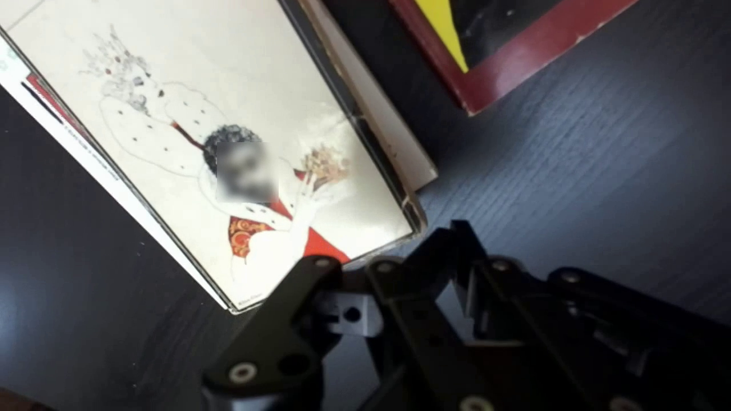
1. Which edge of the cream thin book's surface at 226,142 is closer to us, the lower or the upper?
The upper edge.
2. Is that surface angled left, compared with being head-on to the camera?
Yes.
